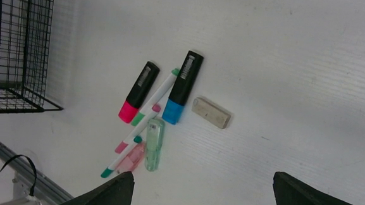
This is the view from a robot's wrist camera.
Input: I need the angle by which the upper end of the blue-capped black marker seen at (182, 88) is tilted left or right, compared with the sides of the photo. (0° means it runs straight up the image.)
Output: 22 degrees right
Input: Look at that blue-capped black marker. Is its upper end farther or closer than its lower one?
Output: closer
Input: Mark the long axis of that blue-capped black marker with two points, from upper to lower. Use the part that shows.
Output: (196, 53) and (168, 122)
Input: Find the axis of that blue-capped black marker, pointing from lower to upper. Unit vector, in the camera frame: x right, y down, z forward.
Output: [0.38, -0.90, -0.22]
